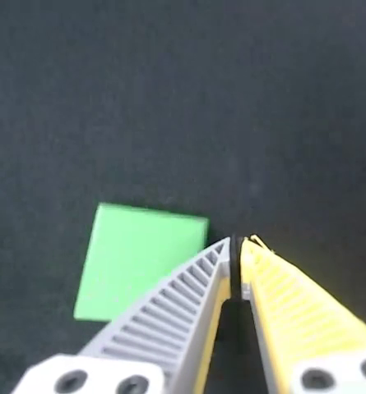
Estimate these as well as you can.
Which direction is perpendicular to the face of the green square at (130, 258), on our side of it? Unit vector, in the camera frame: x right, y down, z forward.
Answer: [0.05, -0.19, -0.98]
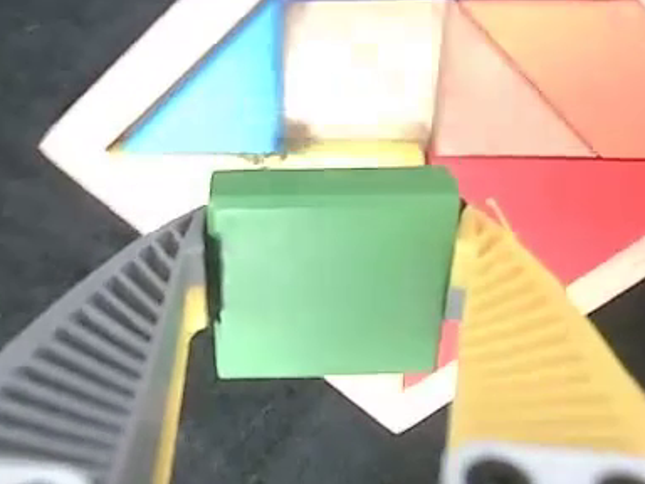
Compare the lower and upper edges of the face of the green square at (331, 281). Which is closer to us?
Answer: the upper edge
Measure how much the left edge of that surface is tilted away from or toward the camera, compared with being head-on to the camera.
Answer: toward the camera by 5°
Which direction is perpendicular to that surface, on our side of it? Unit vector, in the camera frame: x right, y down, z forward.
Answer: [0.06, 0.59, -0.80]
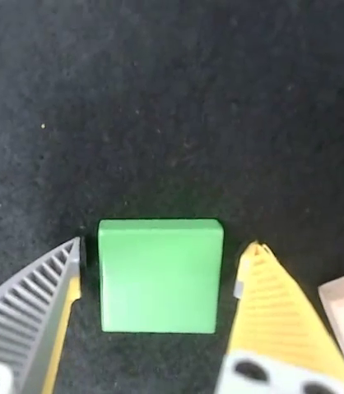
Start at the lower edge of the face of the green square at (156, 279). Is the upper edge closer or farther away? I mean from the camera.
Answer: closer
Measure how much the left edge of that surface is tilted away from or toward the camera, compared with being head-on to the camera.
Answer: toward the camera by 4°
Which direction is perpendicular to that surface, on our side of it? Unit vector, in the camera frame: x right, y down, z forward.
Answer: [0.10, 0.31, -0.95]
